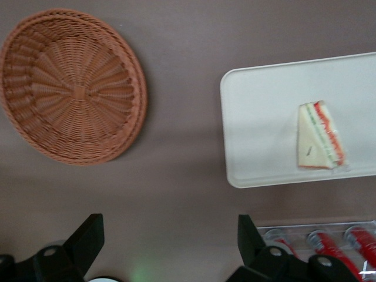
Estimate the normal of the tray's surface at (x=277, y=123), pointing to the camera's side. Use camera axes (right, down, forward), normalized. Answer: [-0.03, 0.27, -0.96]
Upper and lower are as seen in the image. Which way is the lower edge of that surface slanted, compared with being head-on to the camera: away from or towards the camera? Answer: Away.
